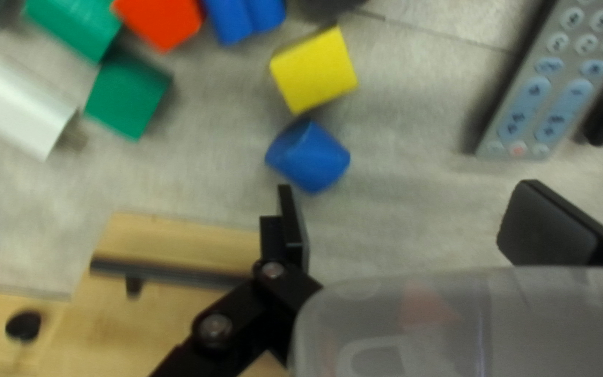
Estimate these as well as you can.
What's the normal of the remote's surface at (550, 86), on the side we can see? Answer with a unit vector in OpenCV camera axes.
[-0.02, 0.71, -0.71]
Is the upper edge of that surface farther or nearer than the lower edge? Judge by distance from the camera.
Nearer.
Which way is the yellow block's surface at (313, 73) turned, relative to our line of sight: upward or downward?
Downward.
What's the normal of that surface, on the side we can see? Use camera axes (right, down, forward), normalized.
[0.02, 0.65, -0.76]
